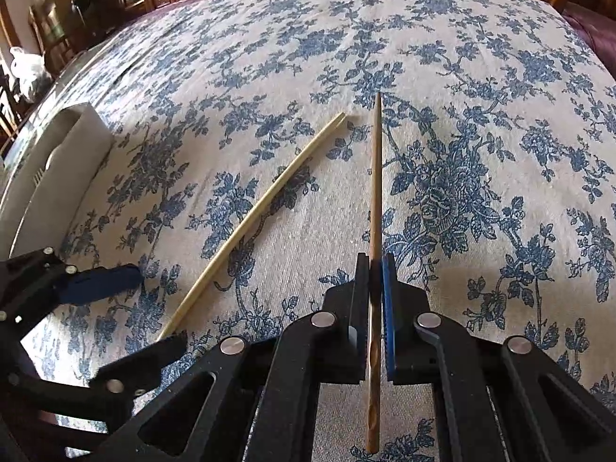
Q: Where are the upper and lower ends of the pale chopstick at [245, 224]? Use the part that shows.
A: [343, 112] and [161, 343]
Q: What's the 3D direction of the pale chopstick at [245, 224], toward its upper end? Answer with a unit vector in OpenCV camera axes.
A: [0.58, -0.78, 0.24]
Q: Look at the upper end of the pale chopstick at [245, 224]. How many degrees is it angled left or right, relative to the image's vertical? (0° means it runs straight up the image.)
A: Right by 38 deg.
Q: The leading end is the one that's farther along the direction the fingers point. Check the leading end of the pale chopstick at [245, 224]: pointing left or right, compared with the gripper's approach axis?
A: Right.
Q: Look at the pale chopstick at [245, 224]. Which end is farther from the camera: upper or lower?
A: Upper.
